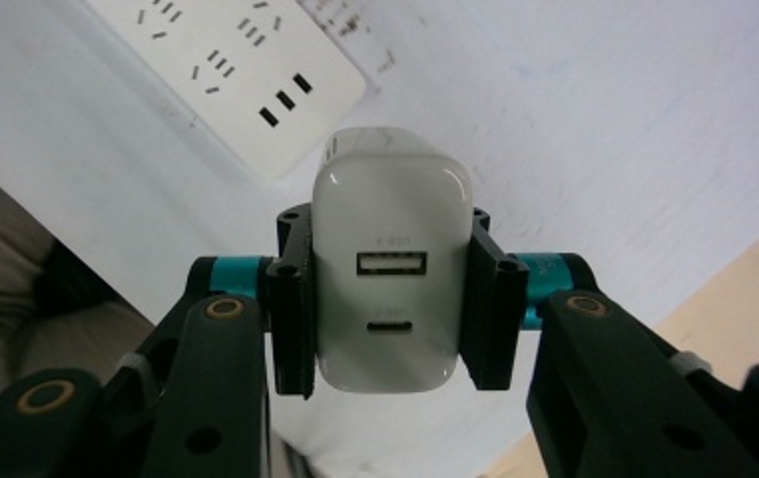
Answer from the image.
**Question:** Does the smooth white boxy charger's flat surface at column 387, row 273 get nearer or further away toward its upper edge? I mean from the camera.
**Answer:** nearer

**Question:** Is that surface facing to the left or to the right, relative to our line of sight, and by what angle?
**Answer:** right by 7 degrees

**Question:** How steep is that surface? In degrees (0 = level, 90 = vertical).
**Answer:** 6 degrees

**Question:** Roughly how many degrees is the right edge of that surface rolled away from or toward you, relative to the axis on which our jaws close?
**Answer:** 0 degrees

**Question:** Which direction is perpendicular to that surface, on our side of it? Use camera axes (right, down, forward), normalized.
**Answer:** (0.09, 0.28, -0.95)

